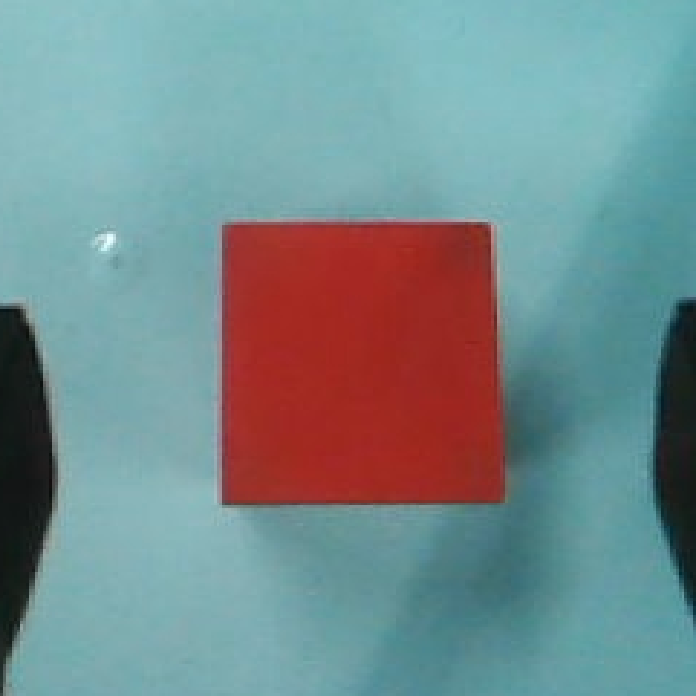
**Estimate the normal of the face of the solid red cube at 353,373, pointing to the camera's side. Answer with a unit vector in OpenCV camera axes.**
[0.06, -0.05, -1.00]

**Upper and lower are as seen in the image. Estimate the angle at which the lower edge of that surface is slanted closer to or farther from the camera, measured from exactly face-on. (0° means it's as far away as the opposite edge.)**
closer by 2°

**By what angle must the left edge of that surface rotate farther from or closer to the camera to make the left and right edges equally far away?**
turn it farther from the camera by 4°

